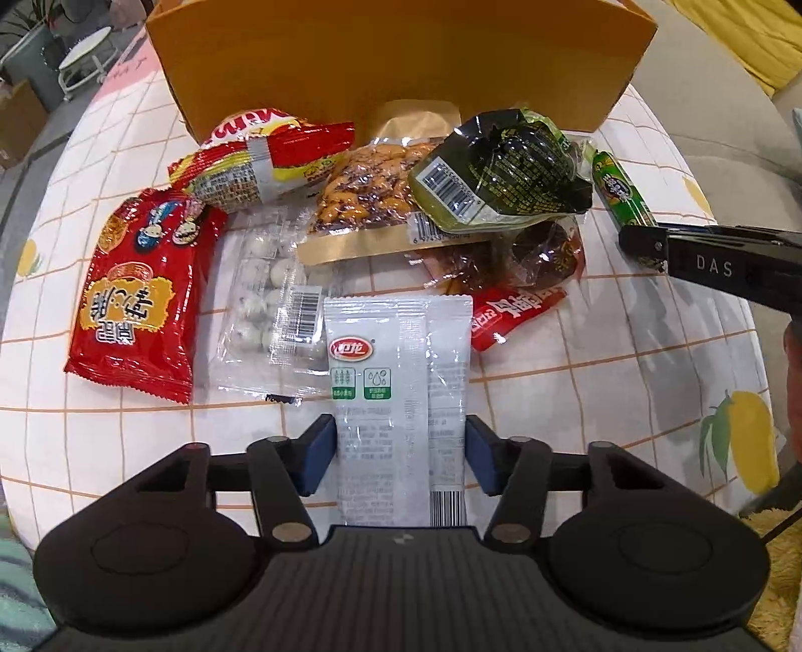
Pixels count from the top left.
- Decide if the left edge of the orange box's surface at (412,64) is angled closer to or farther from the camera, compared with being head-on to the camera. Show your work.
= Normal (right, down, forward): (0.17, 0.94, -0.29)
Result: Closer to the camera
